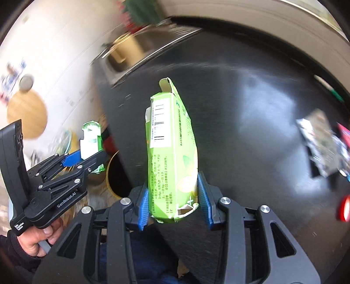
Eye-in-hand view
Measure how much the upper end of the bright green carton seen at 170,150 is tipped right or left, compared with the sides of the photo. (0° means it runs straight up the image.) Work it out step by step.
Ends: upper 166,77; lower 175,222
Result: Left by 3 deg.
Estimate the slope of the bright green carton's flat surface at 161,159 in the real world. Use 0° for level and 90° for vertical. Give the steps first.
Normal (right, down, forward): (-0.26, -0.35, -0.90)
Up: (-0.33, -0.37, -0.87)
Result: 5 deg.
